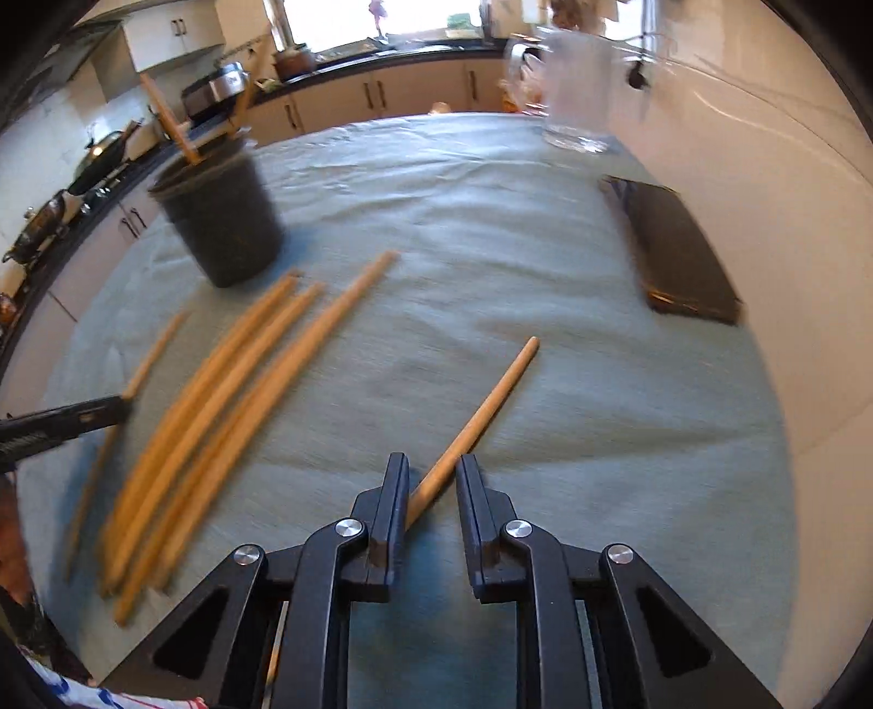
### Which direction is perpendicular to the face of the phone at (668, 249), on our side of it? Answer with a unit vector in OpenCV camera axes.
x=-0.15, y=-0.56, z=-0.81

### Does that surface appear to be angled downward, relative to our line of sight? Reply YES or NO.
NO

